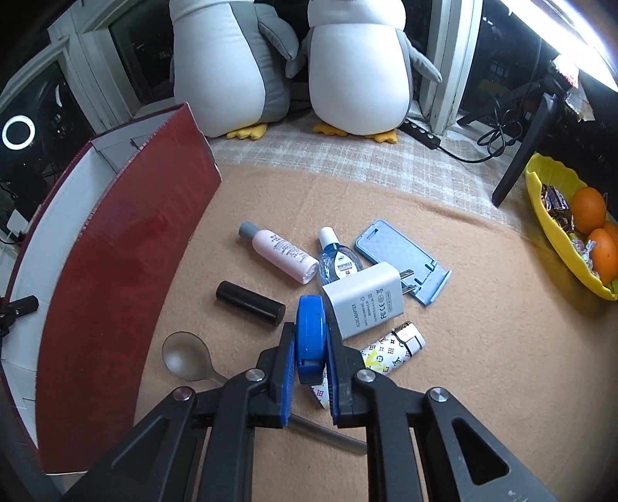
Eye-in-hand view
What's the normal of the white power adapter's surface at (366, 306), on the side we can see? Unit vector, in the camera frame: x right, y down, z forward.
(0.20, 0.27, -0.94)
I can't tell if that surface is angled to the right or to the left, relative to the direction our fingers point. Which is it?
right
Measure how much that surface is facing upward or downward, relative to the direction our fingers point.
down by 5°
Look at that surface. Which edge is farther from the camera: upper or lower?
lower
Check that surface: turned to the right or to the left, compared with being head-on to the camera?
right
